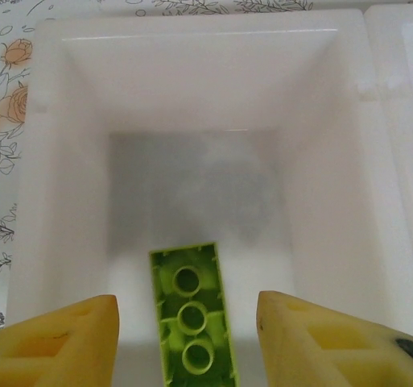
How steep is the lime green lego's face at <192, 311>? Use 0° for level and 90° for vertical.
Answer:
1 deg.
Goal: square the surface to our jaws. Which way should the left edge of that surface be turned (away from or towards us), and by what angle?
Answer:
Turn it towards us by 2 deg.
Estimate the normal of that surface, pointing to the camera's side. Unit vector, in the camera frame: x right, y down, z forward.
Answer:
(0.02, -0.24, -0.97)
